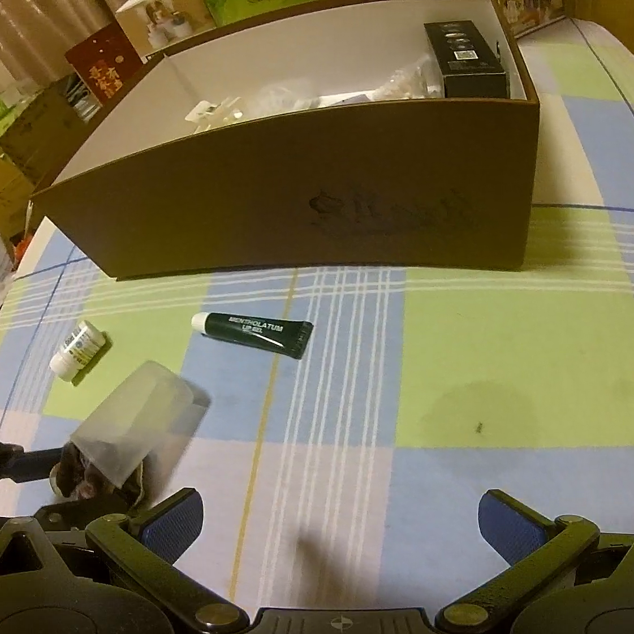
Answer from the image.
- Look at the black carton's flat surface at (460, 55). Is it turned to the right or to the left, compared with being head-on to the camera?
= To the left.
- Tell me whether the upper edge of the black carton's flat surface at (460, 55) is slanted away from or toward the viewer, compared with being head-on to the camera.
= Away from the viewer.
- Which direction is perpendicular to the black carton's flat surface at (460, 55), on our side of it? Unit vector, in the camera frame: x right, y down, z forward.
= (-0.35, -0.50, -0.79)
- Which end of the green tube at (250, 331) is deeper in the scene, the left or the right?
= The left end.
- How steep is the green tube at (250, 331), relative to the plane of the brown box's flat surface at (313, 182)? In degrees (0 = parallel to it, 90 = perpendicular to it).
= 6 degrees.
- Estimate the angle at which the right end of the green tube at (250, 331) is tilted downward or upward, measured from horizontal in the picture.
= 10 degrees downward.
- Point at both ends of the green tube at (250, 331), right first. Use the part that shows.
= (310, 342) and (191, 321)
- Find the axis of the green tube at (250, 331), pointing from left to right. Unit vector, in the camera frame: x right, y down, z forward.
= (0.94, 0.16, -0.32)
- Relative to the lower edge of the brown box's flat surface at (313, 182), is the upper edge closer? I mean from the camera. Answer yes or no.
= Yes.
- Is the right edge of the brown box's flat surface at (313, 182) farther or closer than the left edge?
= Closer.
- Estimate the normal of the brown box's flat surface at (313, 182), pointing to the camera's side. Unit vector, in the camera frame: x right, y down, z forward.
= (-0.20, 0.86, -0.47)
